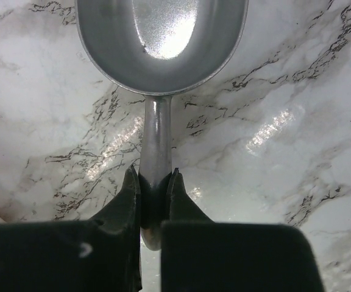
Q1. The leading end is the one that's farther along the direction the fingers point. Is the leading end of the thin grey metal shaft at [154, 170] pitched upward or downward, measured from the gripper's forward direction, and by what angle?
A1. upward by 36°

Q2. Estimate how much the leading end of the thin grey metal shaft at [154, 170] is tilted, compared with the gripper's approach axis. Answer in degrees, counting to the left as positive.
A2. -5

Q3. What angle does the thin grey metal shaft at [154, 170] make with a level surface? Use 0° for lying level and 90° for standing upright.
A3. 19°

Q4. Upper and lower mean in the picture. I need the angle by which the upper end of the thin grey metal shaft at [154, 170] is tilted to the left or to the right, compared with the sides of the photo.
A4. to the right by 3°

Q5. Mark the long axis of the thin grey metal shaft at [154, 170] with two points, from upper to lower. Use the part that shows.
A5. [159, 95] and [150, 250]

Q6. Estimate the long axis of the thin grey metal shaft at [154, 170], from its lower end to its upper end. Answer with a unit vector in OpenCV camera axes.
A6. (0.05, -1.00, 0.08)

